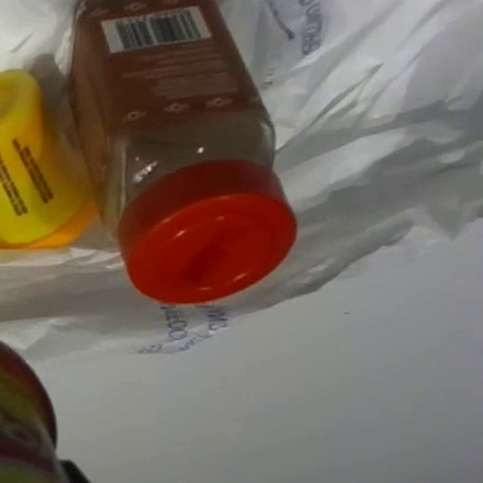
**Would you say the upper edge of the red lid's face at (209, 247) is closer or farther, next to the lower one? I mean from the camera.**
closer

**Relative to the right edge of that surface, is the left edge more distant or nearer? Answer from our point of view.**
nearer

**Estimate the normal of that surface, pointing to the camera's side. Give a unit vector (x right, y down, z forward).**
(0.26, 0.69, -0.67)

